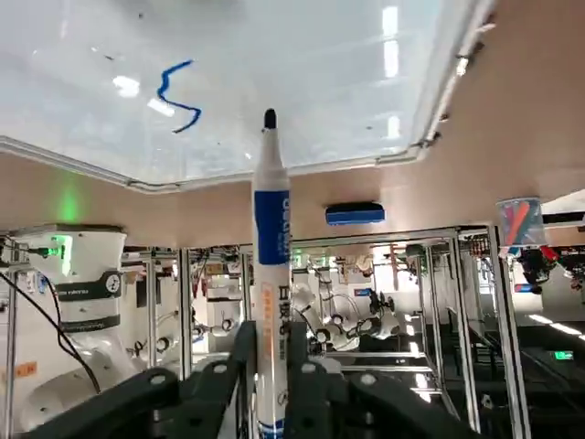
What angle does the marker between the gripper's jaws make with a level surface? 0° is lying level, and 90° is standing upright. 76°
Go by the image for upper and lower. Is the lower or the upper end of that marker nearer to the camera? upper
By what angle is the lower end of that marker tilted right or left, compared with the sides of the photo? 0°
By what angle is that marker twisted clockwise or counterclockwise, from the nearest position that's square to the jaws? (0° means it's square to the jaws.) clockwise by 1°
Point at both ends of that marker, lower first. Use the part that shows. x=271, y=438 and x=270, y=109
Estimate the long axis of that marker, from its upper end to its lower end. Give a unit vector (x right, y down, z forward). x=0.00, y=0.99, z=0.11
